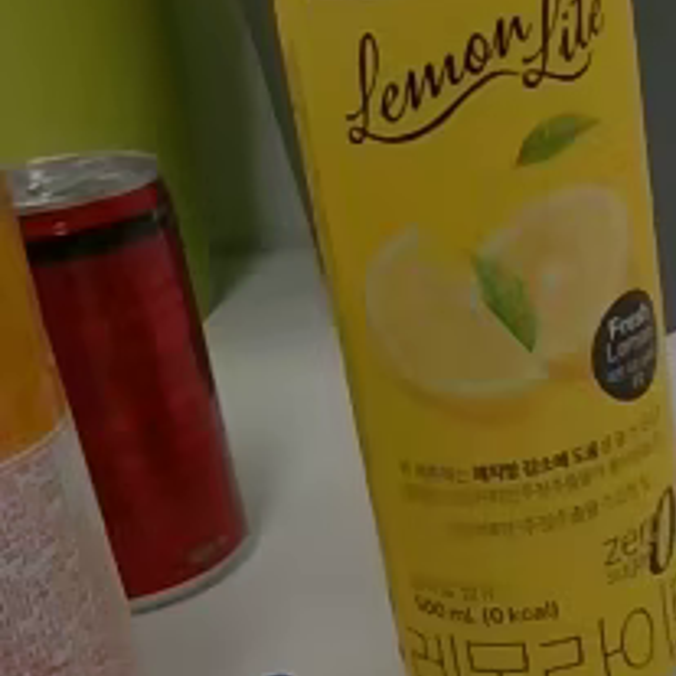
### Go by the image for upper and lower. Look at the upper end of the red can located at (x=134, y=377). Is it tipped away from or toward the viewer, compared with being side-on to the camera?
toward

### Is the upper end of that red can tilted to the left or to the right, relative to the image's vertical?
left

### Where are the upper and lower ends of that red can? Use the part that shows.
(x=68, y=156) and (x=198, y=591)

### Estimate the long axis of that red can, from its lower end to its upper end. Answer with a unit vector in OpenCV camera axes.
(-0.20, -0.92, -0.33)

